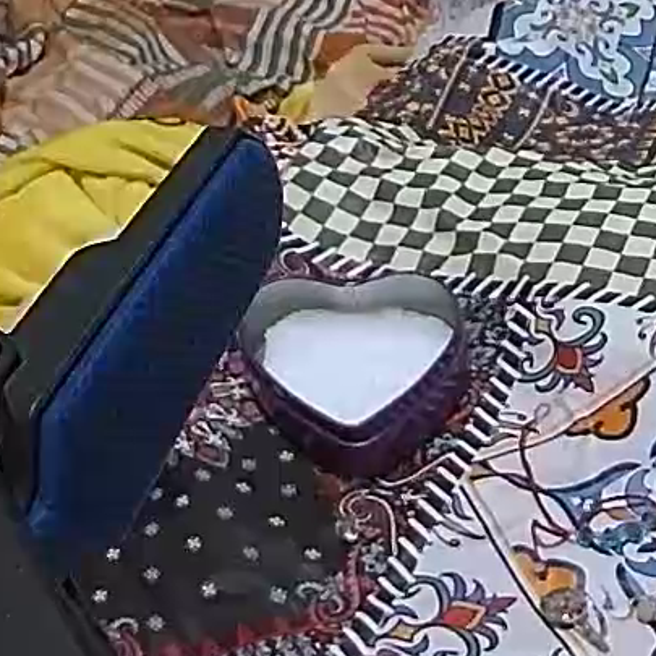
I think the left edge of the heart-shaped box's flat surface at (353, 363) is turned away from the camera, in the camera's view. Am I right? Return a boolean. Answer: true
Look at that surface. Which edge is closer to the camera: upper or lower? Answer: lower
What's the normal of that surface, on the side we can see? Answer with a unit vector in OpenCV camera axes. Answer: x=-0.21, y=-0.77, z=-0.60
